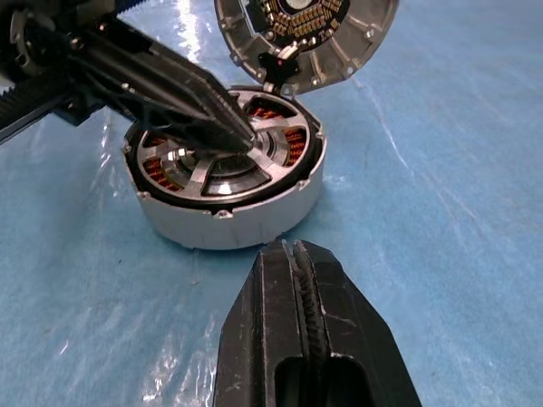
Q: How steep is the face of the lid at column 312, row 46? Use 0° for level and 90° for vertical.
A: 75°
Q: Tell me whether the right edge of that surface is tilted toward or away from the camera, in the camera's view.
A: Toward the camera
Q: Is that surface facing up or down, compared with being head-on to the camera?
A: Down
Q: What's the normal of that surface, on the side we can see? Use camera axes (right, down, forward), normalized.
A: (-0.28, 0.51, -0.81)
